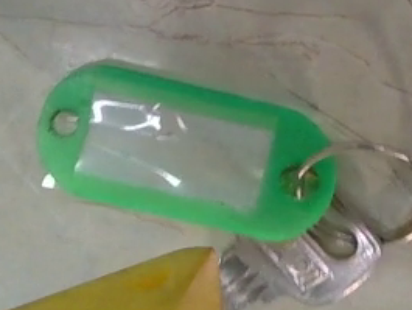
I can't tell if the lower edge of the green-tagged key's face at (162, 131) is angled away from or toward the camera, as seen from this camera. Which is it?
away
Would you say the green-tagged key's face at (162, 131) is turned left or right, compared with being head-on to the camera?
left
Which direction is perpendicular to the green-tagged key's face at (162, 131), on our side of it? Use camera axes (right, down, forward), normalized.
[-0.22, 0.50, -0.84]
